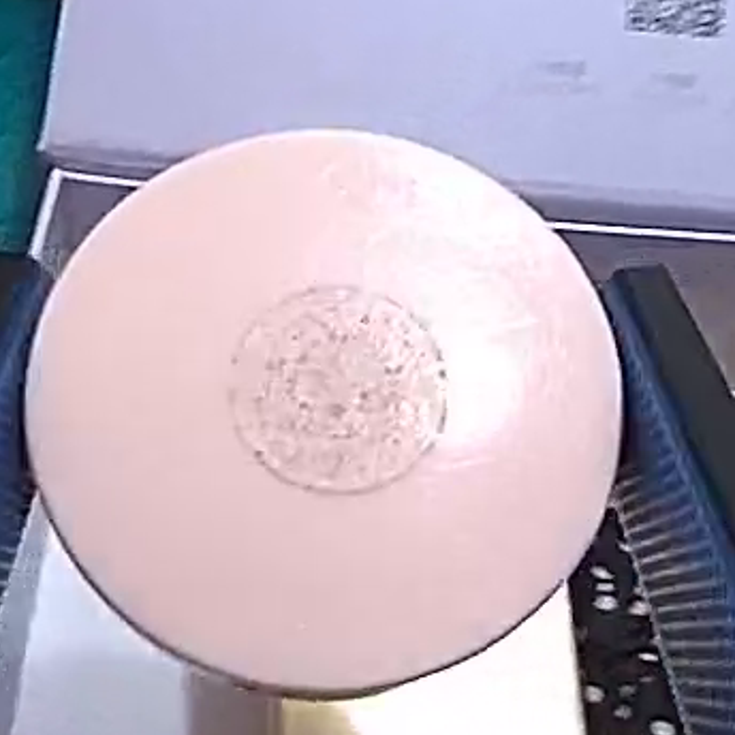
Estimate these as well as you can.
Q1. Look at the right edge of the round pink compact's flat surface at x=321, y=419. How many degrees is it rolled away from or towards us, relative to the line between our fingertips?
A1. 2 degrees away.

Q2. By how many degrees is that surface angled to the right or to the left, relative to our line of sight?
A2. 3 degrees right.

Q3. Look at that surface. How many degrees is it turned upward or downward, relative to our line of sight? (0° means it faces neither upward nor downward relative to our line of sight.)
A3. 14 degrees up.

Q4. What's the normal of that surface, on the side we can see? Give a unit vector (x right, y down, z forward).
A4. [0.08, -0.27, -0.96]

